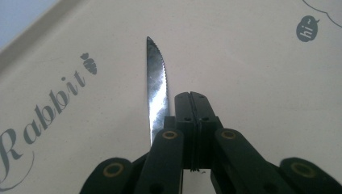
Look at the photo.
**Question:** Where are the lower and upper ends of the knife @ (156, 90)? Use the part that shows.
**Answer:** (158, 143) and (154, 36)

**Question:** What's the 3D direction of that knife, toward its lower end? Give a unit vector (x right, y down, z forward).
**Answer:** (0.06, 0.96, -0.29)

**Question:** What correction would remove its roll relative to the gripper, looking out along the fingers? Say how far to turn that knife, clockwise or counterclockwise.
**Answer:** Turn it CW by 4°

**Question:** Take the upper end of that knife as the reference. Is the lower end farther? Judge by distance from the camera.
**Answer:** No

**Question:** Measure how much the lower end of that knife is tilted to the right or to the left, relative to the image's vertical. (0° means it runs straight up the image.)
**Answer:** Right by 2°

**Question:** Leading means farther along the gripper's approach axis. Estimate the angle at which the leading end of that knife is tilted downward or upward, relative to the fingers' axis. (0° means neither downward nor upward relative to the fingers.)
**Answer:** Up by 56°

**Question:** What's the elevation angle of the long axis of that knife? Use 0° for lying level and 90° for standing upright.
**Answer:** 1°

